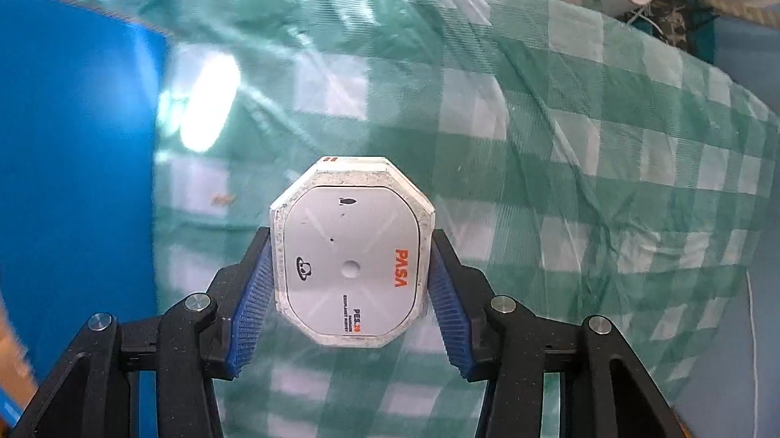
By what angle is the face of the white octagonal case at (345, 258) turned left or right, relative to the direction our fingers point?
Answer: Left by 4 degrees
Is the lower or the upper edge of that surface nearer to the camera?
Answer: Upper
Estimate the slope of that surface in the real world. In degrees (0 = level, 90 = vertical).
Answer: 5 degrees
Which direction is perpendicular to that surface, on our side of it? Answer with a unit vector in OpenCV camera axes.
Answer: x=0.05, y=0.22, z=-0.97
